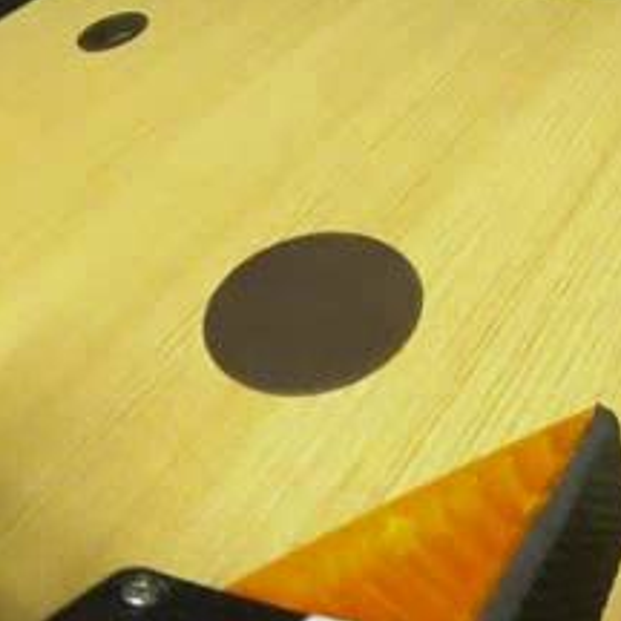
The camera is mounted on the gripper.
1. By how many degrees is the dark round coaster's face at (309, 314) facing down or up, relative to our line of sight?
Up by 43 degrees.
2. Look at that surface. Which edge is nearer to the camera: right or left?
Right.
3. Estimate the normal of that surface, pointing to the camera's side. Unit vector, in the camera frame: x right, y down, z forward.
x=-0.34, y=-0.64, z=-0.69
